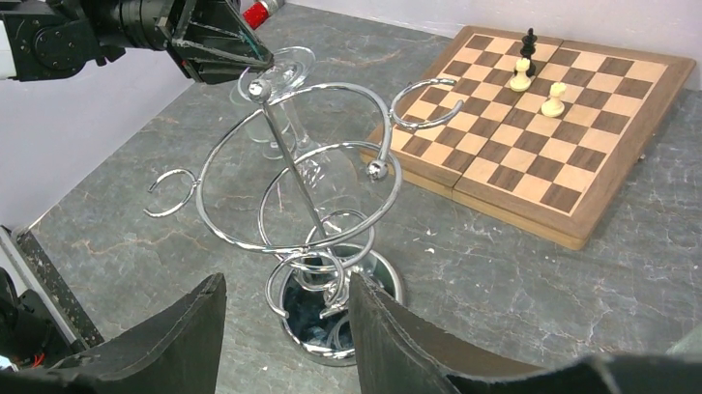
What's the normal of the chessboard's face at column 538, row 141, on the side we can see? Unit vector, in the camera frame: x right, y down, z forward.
(-0.19, -0.60, -0.78)

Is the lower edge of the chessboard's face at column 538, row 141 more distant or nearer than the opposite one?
nearer

